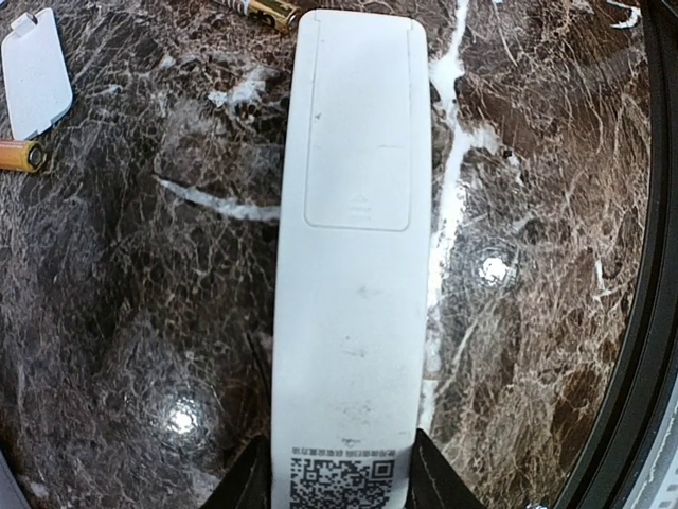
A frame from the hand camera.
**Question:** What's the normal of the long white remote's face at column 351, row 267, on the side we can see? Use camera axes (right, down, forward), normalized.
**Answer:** [0.06, -0.04, -1.00]

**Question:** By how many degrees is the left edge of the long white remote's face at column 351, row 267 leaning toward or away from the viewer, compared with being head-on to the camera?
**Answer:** 5° toward

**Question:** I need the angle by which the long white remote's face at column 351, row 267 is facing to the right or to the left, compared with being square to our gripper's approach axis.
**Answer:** 3° right

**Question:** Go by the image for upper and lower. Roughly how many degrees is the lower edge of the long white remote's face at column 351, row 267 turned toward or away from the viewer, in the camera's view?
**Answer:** 0°

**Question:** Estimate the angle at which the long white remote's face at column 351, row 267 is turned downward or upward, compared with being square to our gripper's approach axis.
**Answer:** 26° up

